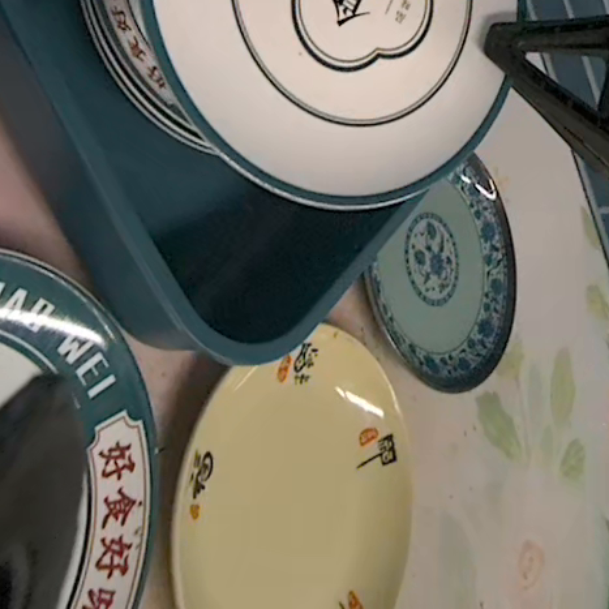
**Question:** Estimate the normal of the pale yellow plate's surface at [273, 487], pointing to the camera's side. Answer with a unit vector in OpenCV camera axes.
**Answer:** [0.68, -0.07, -0.73]

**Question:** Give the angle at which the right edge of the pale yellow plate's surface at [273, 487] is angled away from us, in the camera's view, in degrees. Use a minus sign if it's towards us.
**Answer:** 41

